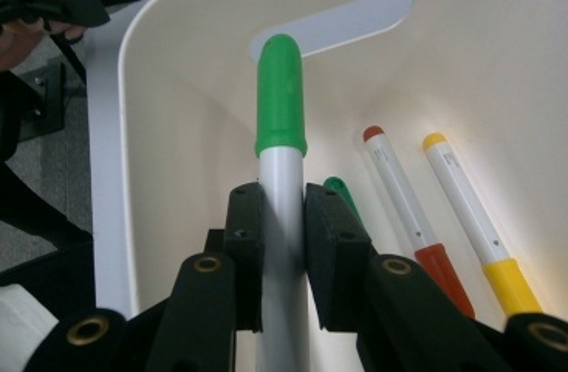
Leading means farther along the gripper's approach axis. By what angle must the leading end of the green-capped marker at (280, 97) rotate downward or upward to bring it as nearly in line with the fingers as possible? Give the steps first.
Ends: upper (280, 34); lower (280, 155)
Axis, lower to upper (right, down, forward): (0.00, -0.94, 0.34)
Fingers: (-0.10, -0.31, 0.95)
Result: turn it down by 52 degrees
